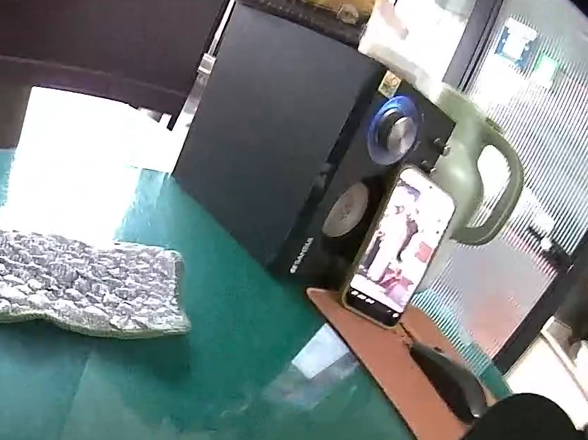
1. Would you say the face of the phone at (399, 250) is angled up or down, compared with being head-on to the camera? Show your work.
Normal (right, down, forward): x=0.35, y=0.25, z=-0.90
Result: down
